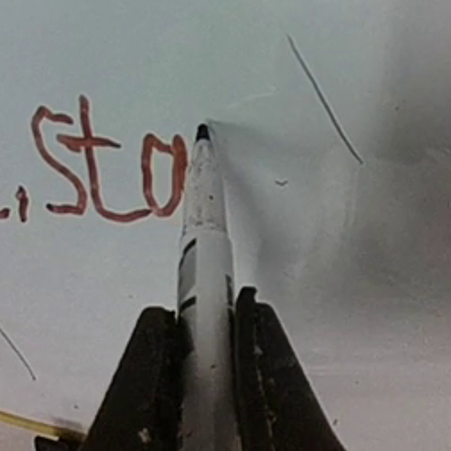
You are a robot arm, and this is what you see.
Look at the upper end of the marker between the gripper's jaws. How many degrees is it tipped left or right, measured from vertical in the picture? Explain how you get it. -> Ends: upper (203, 124); lower (208, 450)
Result: 1° left.
